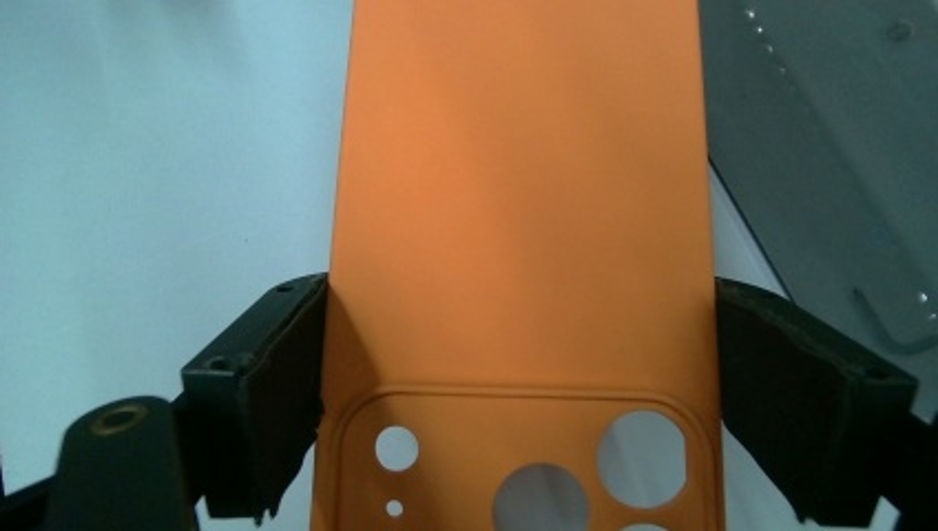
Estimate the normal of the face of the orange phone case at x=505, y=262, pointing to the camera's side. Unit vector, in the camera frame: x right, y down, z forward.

x=-0.01, y=-0.20, z=-0.98

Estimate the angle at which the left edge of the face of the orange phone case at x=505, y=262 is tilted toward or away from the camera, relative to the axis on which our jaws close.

1 degree away.

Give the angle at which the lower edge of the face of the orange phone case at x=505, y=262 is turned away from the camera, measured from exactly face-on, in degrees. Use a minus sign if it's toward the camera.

-12

